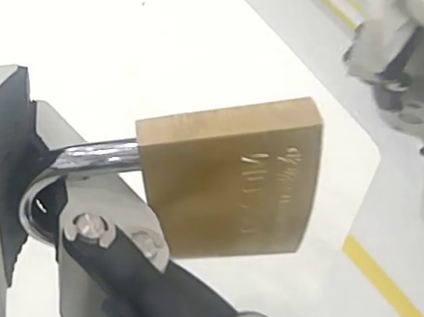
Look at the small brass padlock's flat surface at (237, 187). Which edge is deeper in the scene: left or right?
The right edge
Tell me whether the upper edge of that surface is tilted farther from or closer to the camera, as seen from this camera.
Closer to the camera
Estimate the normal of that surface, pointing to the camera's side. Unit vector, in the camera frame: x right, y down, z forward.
x=0.18, y=0.55, z=-0.82
